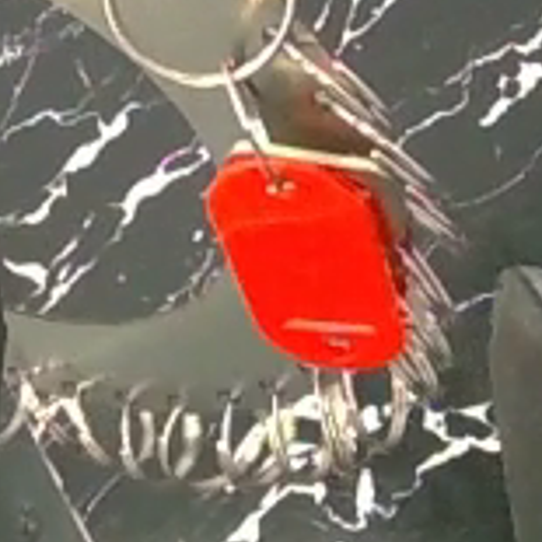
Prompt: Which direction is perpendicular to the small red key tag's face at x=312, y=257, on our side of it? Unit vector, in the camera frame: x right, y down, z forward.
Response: x=-0.22, y=0.74, z=-0.63

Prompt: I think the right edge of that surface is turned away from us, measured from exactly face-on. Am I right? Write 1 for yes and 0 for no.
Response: 0

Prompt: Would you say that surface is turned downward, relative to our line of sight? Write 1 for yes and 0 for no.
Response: 1

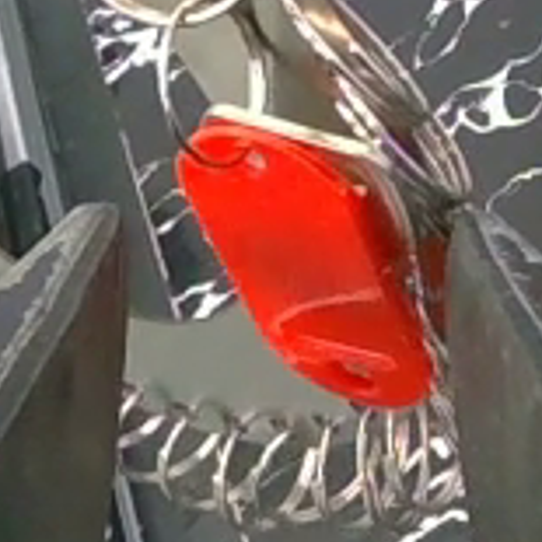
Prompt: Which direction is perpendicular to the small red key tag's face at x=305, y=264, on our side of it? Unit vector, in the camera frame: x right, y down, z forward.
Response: x=-0.37, y=0.69, z=-0.62

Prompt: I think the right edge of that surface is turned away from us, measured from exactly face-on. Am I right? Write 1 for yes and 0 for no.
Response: 0

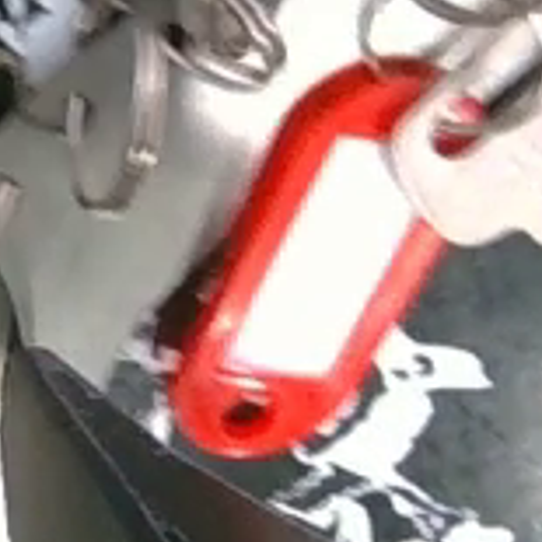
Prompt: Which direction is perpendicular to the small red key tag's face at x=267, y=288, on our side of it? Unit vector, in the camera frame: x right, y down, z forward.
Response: x=0.39, y=0.52, z=-0.76

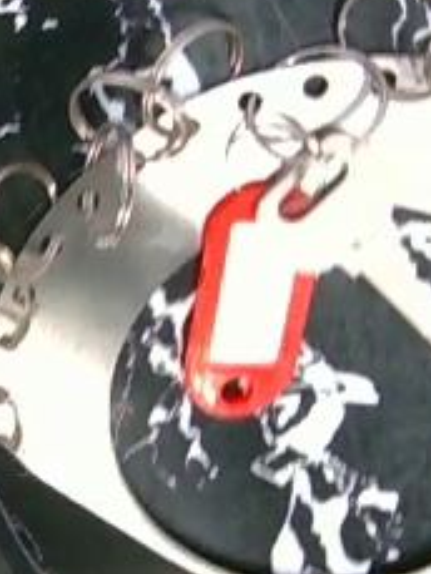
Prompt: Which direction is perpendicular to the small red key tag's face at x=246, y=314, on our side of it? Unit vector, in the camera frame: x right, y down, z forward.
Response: x=0.19, y=0.31, z=-0.93

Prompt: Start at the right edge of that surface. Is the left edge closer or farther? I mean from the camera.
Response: closer

